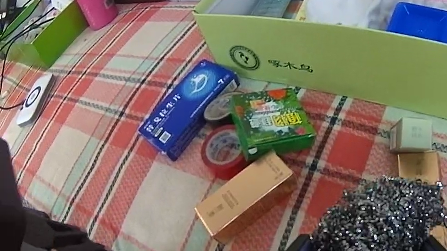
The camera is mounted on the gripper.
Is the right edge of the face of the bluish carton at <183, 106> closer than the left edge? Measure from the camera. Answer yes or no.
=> yes
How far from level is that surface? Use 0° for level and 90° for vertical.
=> 1°
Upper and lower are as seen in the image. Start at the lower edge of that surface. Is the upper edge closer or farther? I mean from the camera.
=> farther
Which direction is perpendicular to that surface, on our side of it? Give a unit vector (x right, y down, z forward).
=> [-0.36, -0.56, -0.75]
